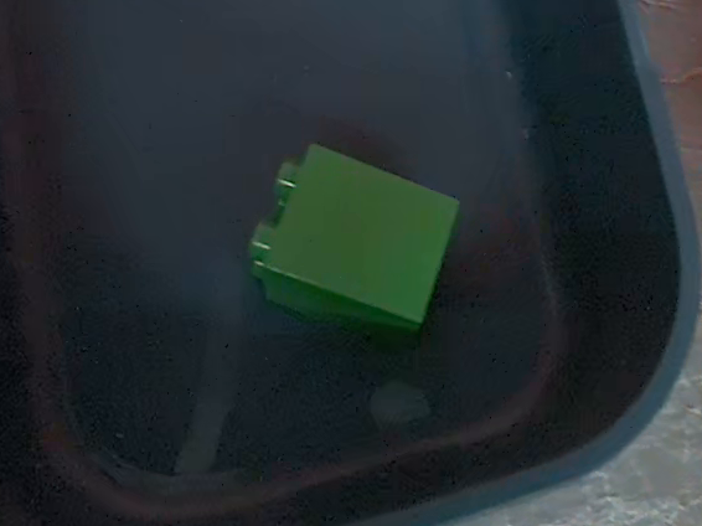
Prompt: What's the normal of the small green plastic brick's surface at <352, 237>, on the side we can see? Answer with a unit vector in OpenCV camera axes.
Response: x=0.06, y=-0.26, z=-0.96

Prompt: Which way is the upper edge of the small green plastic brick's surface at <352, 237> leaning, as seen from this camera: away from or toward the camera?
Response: Away from the camera

